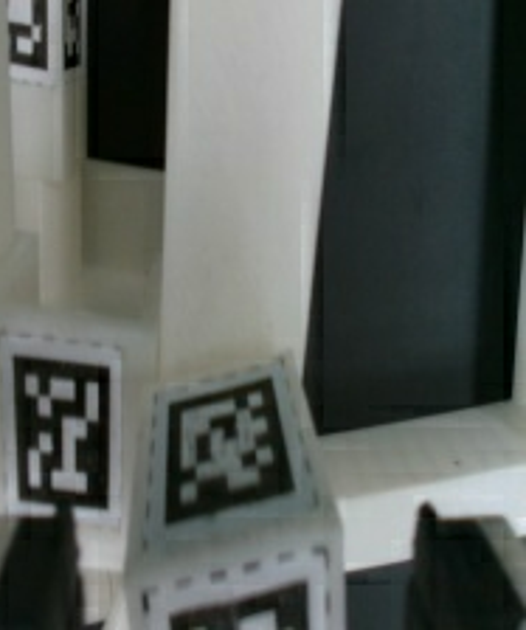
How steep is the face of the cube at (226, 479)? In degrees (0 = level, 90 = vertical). 85°
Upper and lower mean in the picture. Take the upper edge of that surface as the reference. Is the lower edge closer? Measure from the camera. yes
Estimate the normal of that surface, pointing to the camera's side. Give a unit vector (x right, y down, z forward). (-0.09, -0.90, -0.42)
